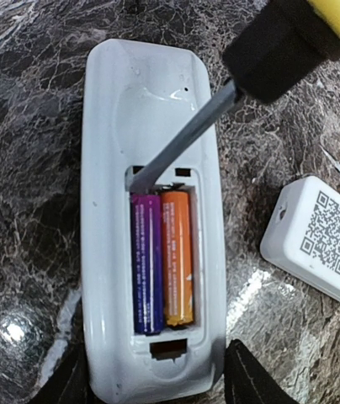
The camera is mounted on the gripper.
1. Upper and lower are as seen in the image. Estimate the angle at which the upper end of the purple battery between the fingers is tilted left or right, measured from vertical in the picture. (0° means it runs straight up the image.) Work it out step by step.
Ends: upper <144, 194>; lower <149, 334>
Result: Left by 2°.
